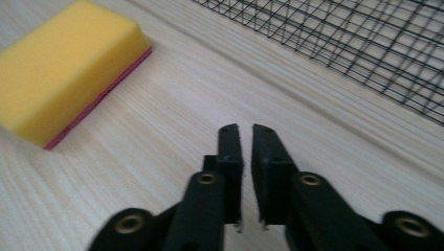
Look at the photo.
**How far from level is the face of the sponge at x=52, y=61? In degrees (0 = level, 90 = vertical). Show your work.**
Normal (right, down, forward): x=-0.05, y=-0.45, z=-0.89
Up: x=-0.10, y=-0.45, z=-0.88
Result: 3 deg.

